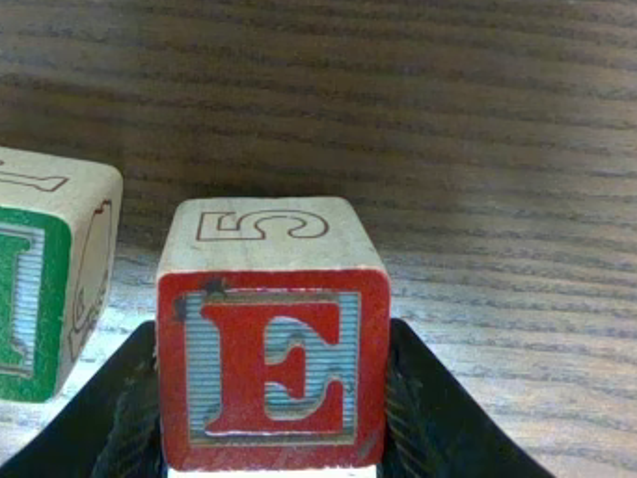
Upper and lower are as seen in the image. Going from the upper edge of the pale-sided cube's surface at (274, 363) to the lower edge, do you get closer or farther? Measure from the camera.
farther
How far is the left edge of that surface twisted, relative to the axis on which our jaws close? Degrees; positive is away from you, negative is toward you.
-3
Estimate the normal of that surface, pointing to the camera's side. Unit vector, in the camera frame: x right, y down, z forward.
(0.13, 0.31, -0.94)
